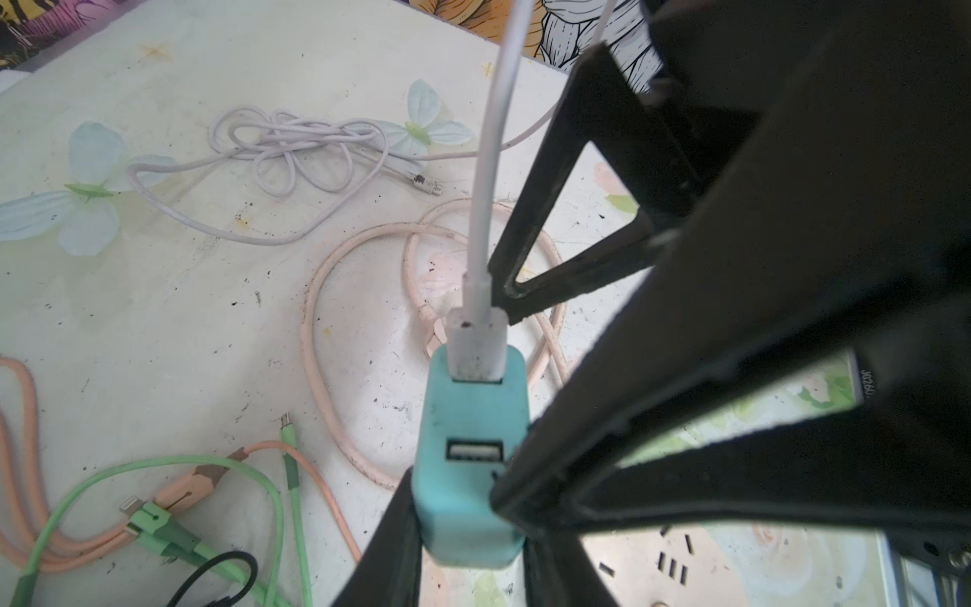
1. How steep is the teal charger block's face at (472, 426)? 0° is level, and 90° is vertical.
17°.
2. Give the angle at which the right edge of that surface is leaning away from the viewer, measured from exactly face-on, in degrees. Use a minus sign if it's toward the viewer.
1
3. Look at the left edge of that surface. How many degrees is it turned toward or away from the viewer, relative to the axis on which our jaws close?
0°.
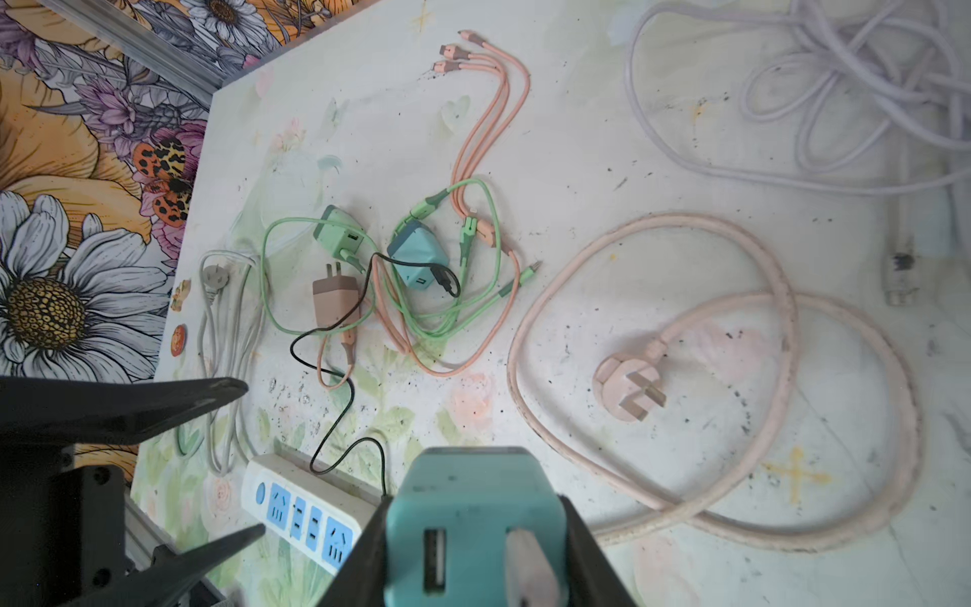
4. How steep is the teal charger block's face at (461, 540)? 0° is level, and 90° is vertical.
28°.
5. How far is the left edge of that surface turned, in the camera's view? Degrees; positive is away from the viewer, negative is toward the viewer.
4
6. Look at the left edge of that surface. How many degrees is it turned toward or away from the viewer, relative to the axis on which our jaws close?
2° away from the viewer.
